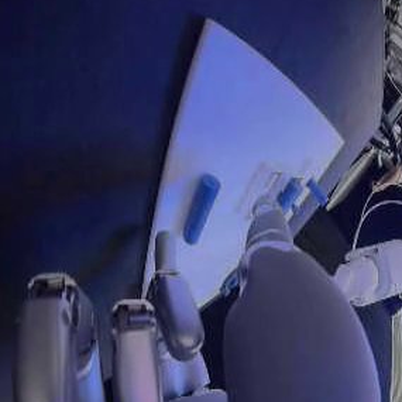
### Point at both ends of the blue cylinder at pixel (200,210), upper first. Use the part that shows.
(212,176) and (188,243)

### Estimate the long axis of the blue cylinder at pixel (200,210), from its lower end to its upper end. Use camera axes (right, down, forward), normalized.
[0.33, -0.76, -0.55]

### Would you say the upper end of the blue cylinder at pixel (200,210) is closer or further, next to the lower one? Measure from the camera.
Closer.

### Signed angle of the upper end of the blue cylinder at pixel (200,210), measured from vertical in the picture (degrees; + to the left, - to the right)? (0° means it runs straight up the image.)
-20

